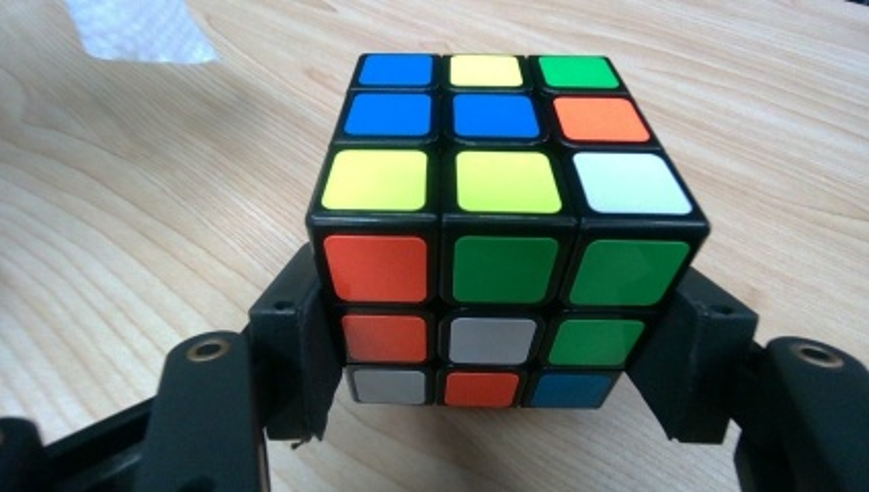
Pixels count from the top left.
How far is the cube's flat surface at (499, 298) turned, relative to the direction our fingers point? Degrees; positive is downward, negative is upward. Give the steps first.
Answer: Normal (right, down, forward): (-0.01, 0.69, -0.72)
Fingers: (-0.01, -0.31, 0.95)
Result: 26
